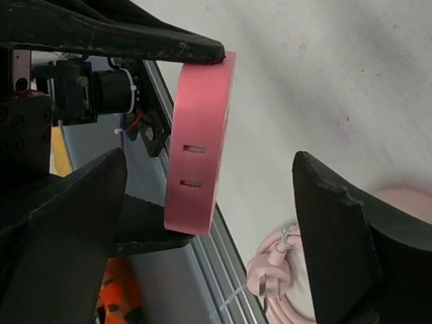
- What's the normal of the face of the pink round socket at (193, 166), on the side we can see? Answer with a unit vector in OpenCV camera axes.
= [-0.13, 0.41, -0.90]
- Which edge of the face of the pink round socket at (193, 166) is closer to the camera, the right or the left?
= the right edge
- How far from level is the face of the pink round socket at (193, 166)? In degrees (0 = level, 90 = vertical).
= 51°
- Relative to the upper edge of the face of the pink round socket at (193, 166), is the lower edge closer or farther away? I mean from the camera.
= farther away
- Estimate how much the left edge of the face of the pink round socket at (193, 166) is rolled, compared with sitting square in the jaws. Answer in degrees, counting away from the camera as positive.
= 6
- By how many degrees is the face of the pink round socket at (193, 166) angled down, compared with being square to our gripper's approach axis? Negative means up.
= -34
